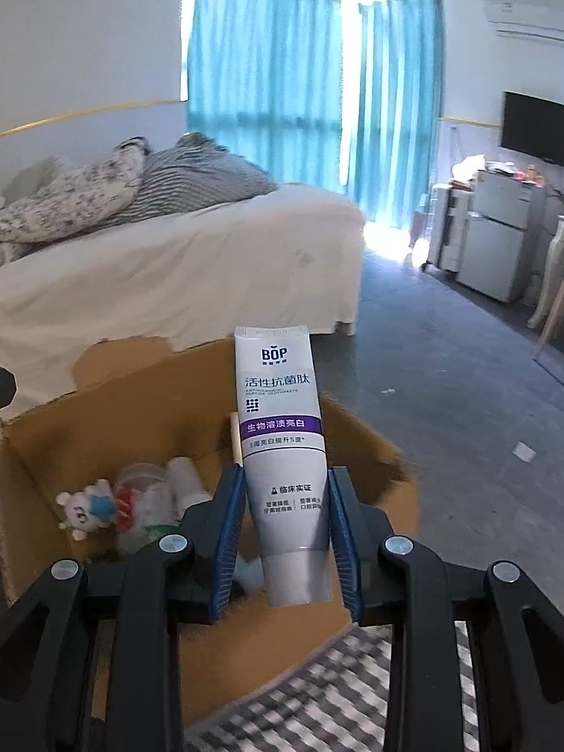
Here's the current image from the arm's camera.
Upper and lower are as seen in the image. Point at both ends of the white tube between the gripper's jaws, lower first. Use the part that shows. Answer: x=300, y=604 and x=270, y=324
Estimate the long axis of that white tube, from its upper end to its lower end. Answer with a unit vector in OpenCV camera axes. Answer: [0.10, 0.90, -0.42]
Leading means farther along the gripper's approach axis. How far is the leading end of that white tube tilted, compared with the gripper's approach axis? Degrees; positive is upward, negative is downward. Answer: 51
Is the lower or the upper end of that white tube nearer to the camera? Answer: The lower end
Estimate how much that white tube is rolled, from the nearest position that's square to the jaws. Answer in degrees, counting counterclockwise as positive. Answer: 8
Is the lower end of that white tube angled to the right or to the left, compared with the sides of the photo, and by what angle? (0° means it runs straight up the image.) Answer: To the right by 6°
